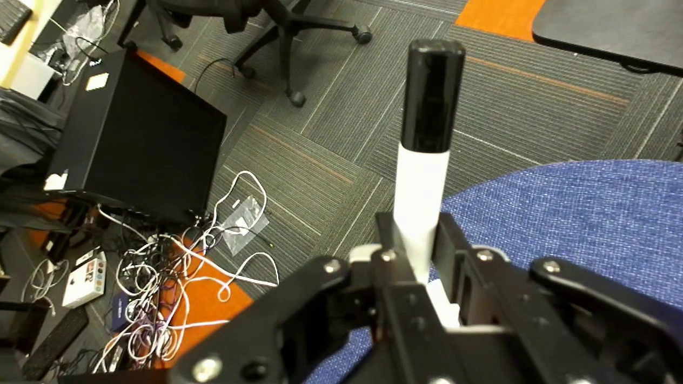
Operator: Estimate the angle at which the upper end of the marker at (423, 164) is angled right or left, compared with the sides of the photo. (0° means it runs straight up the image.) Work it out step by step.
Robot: Ends: upper (437, 40); lower (410, 281)
Result: 6 degrees right.
